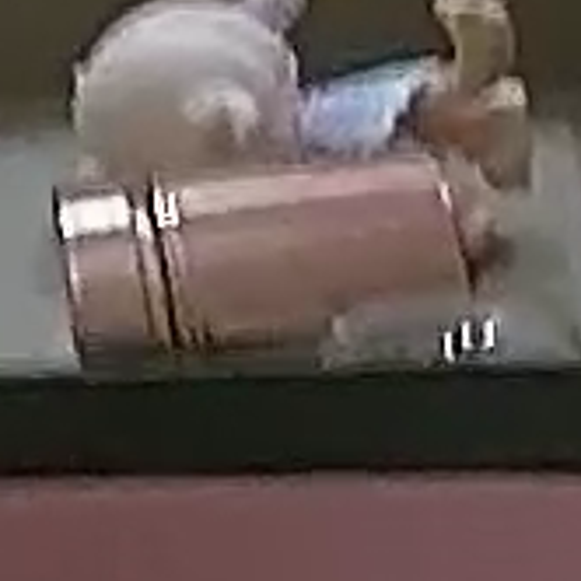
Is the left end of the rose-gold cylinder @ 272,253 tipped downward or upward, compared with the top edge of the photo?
Down
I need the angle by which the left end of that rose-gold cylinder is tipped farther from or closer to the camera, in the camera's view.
Closer by 6 deg
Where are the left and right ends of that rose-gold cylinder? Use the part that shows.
65,291 and 480,219
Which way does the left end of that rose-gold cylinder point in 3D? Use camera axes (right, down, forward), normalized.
(-0.98, 0.18, -0.11)
